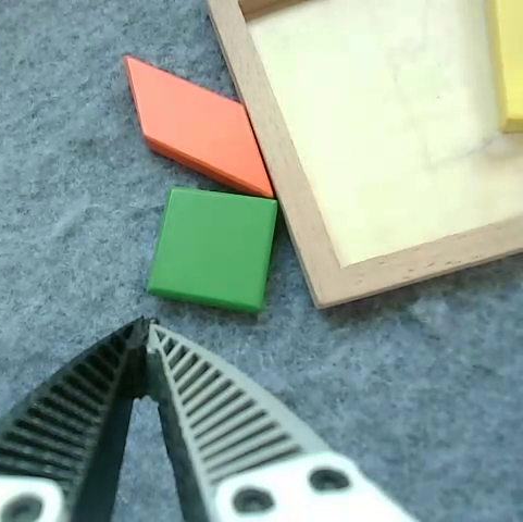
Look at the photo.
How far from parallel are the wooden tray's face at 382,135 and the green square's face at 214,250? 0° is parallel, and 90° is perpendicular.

1 deg.

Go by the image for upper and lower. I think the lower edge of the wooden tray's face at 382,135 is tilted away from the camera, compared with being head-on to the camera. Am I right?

No.

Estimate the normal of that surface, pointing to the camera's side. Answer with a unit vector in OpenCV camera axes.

x=0.00, y=-0.27, z=-0.96

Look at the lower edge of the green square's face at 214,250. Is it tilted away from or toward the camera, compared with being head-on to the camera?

Toward.

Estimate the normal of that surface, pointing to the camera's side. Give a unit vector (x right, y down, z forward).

x=0.02, y=-0.27, z=-0.96

